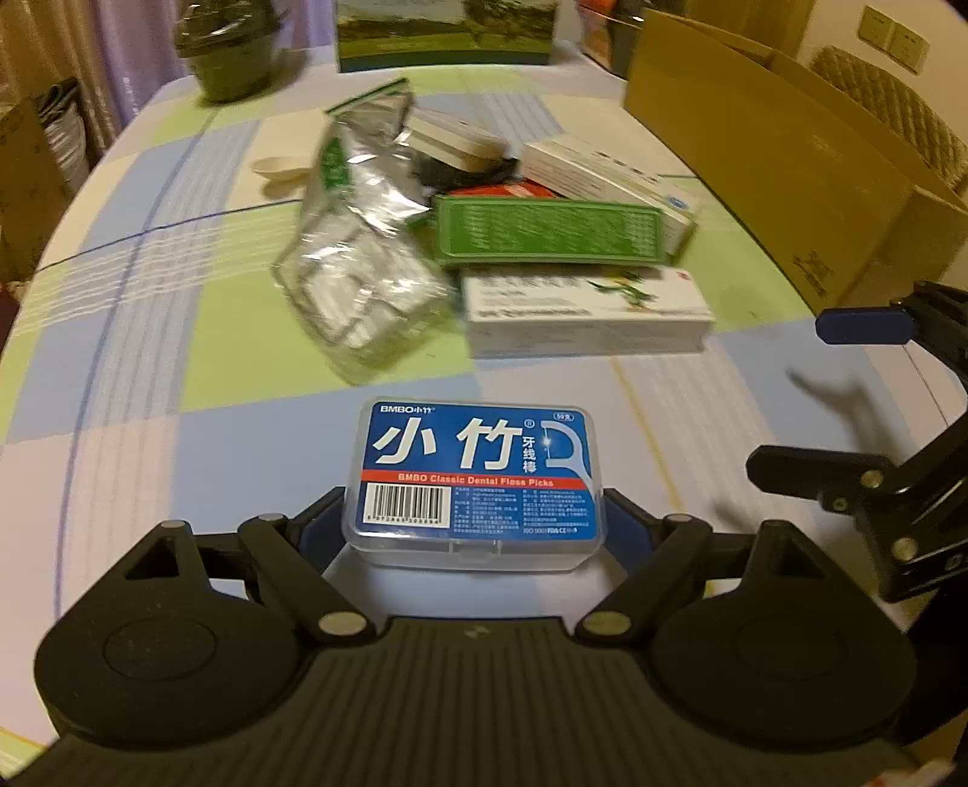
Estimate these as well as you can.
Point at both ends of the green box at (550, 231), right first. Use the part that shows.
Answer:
(664, 237) and (436, 233)
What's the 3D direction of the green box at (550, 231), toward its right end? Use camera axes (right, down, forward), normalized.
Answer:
(0.99, -0.06, 0.12)
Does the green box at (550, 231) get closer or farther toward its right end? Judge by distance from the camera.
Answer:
farther
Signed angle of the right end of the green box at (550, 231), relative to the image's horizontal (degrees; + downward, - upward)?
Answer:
1
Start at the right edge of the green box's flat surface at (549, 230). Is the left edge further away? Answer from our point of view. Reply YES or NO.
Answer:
NO
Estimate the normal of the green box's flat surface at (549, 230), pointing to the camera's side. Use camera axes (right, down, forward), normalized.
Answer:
(0.13, 0.19, -0.97)
